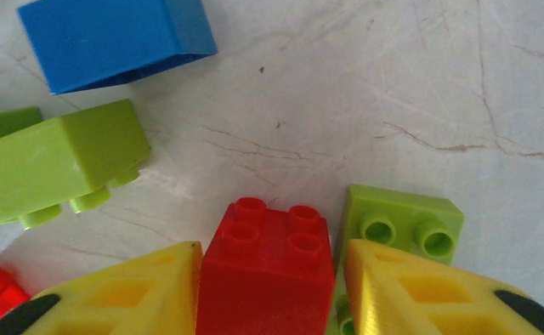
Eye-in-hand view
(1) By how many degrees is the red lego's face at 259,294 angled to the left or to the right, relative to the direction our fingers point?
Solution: 3 deg left.
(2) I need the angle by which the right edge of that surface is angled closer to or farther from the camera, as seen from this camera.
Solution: 6 deg closer.
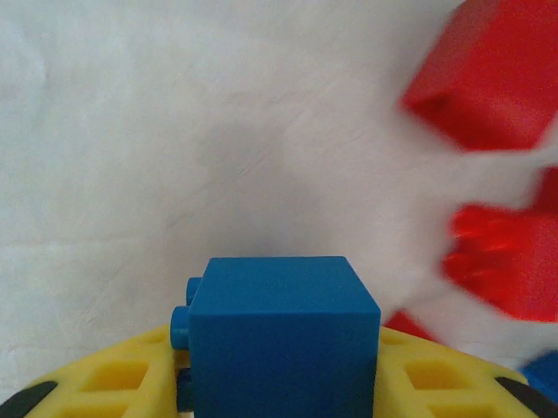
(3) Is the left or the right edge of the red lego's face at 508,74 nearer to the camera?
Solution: Left.
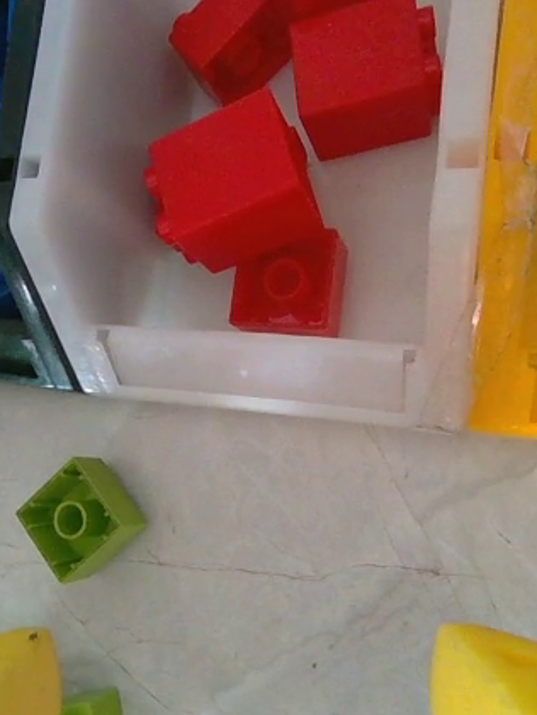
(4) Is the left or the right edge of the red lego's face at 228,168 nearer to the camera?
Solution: Right.
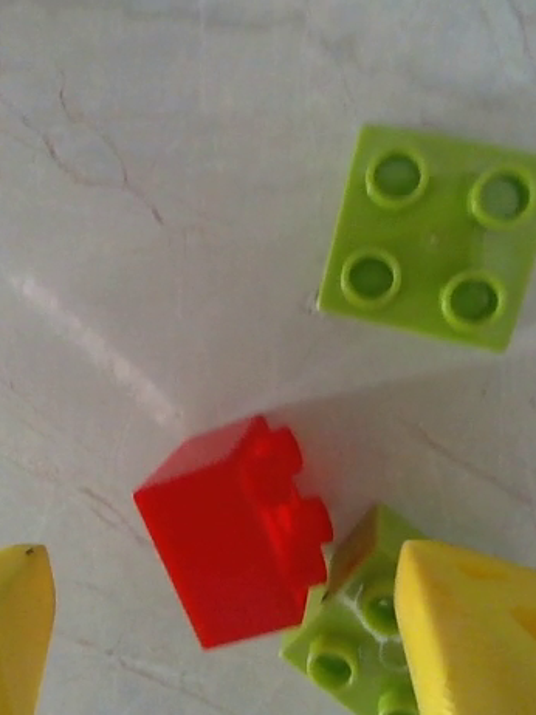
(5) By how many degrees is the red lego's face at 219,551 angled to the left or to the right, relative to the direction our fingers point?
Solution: 14 deg left.
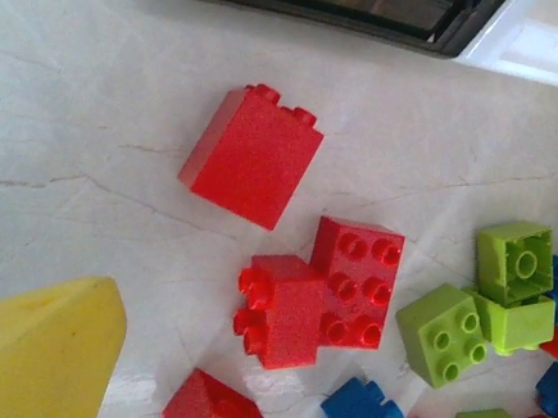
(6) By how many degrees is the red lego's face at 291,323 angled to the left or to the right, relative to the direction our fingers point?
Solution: 30 deg right.
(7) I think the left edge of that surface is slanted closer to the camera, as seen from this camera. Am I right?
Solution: Yes.
